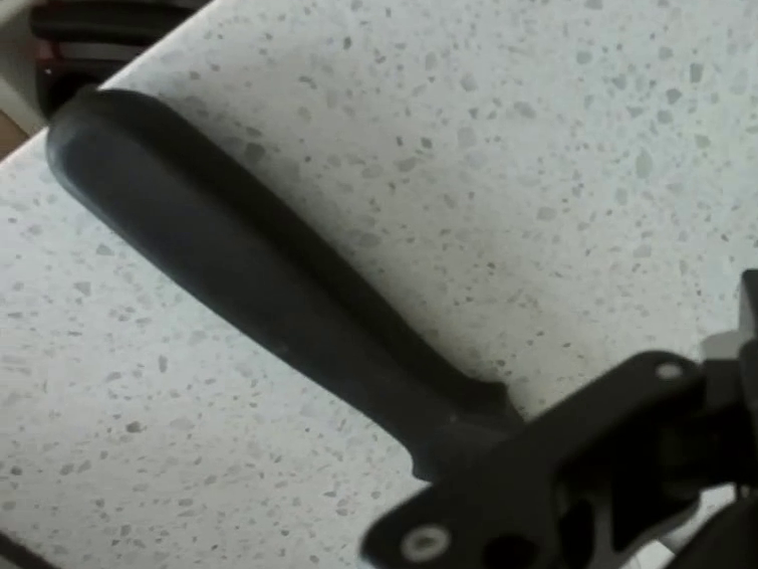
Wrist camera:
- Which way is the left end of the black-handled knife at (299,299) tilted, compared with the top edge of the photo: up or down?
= up
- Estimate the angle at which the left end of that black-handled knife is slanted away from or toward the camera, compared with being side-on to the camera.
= toward by 10°
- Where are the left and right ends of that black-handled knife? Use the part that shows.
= (65,105) and (491,459)
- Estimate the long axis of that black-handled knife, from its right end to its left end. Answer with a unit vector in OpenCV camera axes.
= (-0.71, -0.67, -0.22)
